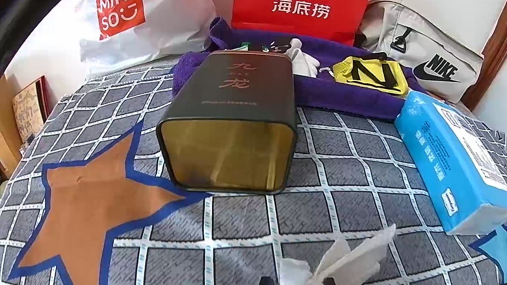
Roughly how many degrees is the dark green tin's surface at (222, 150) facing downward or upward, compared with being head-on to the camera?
downward by 43 deg
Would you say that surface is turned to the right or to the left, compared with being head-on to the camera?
to the left
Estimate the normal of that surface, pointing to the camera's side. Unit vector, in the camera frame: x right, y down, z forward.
[-0.08, 0.65, -0.75]
